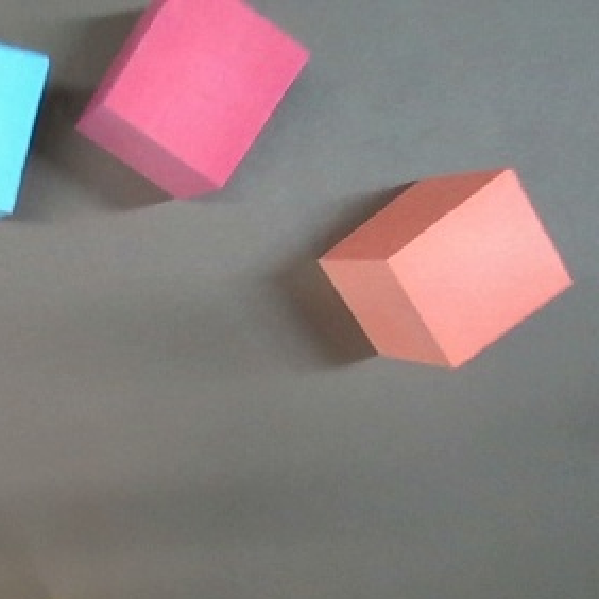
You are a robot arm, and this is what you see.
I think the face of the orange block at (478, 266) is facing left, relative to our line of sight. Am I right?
No
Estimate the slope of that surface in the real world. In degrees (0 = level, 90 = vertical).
0 deg
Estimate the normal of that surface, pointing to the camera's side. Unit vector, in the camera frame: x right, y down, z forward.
(0.43, 0.06, -0.90)
